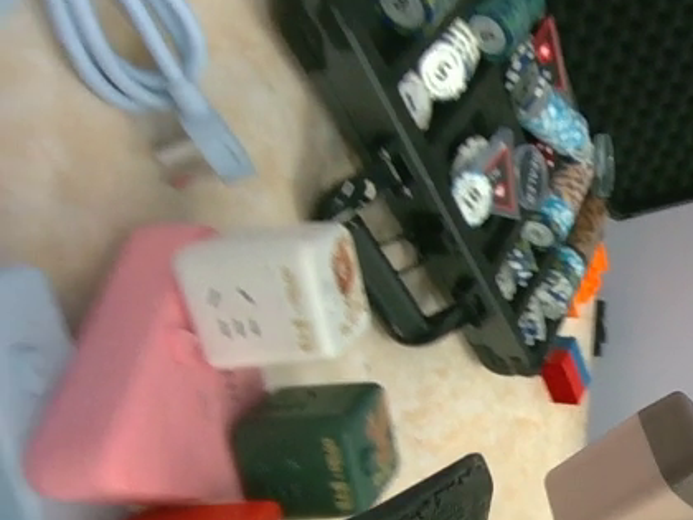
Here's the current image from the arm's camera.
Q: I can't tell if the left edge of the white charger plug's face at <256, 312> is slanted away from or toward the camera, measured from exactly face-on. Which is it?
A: away
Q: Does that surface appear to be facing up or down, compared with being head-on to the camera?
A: down
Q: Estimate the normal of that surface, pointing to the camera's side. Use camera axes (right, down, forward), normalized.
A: (-0.35, 0.23, -0.91)
